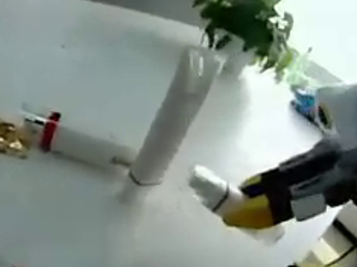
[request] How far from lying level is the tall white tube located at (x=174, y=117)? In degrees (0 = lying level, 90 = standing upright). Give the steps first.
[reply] Ends: upper (x=207, y=49); lower (x=139, y=185)
Axis, lower to upper (right, down, forward): x=0.43, y=-0.81, z=-0.40
Up: x=0.43, y=-0.79, z=-0.43
Result: 88°
